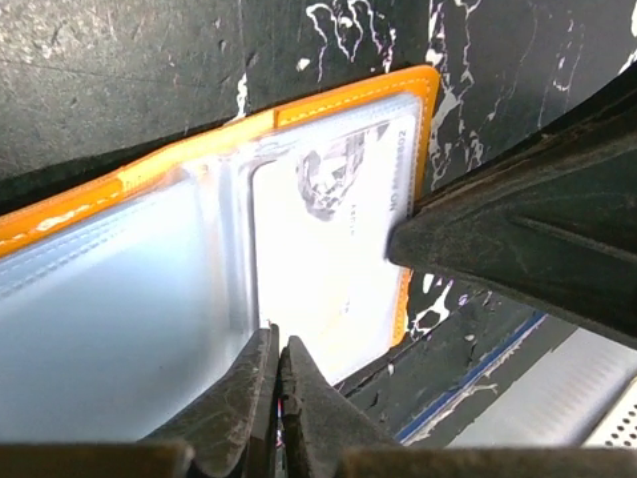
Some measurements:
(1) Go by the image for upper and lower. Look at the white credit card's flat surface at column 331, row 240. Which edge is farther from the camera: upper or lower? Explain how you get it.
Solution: Normal (right, down, forward): [0.66, 0.39, -0.64]
Result: lower
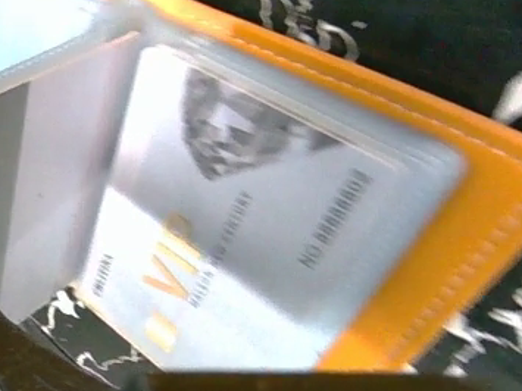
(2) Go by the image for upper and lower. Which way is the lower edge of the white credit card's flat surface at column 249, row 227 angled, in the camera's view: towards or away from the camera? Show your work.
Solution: Normal (right, down, forward): [-0.50, 0.41, -0.77]
Result: away
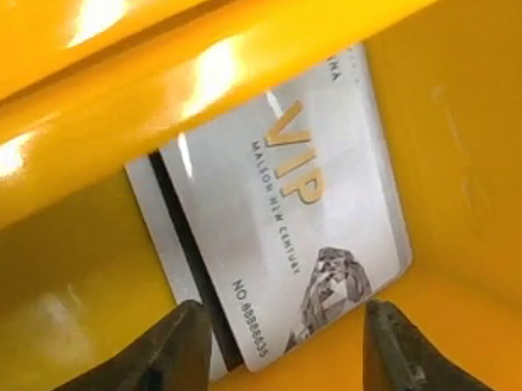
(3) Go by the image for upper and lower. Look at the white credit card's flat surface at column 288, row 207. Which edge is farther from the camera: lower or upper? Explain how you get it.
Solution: Normal (right, down, forward): [0.51, 0.28, -0.81]
Result: lower
